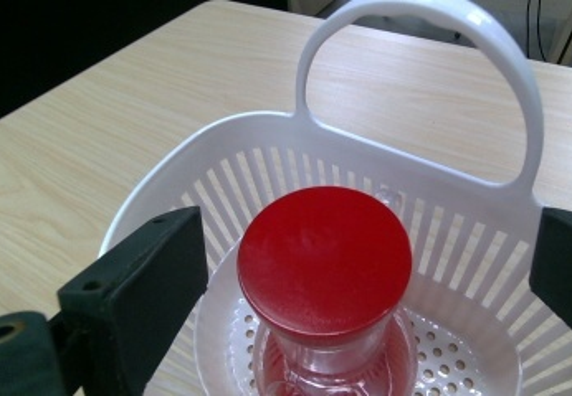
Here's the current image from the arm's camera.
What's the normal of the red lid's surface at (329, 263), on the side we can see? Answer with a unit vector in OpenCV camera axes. x=-0.14, y=-0.65, z=-0.75
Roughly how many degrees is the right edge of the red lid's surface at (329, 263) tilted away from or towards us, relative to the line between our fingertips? towards us by 3 degrees
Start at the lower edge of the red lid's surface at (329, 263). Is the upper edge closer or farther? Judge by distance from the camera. farther
